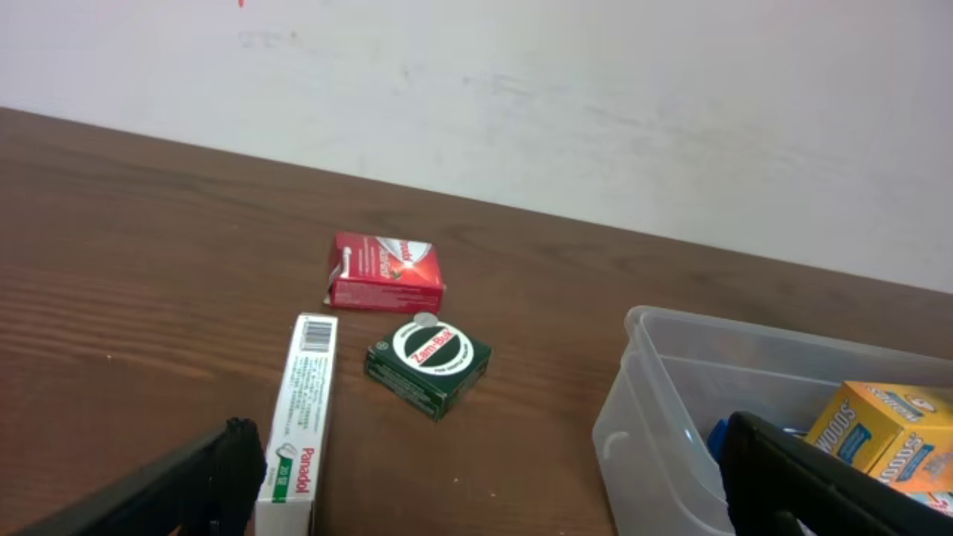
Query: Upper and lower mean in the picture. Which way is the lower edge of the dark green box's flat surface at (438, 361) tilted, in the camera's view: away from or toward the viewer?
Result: Toward
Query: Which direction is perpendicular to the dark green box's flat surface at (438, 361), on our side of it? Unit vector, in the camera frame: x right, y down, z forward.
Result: [0.22, -0.80, -0.56]
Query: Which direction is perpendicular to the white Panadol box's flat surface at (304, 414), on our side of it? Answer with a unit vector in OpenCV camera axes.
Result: [0.19, -0.84, -0.51]
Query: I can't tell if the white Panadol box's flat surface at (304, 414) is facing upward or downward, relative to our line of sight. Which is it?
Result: Up
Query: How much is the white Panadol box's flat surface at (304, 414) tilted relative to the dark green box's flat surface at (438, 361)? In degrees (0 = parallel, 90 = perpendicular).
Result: 4°
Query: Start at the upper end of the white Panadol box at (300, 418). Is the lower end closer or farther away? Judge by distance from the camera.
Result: Closer
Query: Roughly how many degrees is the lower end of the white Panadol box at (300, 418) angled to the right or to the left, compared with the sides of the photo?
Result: 9° left
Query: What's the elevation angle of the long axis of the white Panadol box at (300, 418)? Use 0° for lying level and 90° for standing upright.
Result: 1°
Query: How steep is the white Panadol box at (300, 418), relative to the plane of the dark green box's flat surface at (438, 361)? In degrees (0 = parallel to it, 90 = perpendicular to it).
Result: 4°
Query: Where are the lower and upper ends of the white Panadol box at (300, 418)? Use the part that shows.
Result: (281, 535) and (317, 314)
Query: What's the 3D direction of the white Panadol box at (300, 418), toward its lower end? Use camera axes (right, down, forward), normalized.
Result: [0.16, 0.54, -0.83]
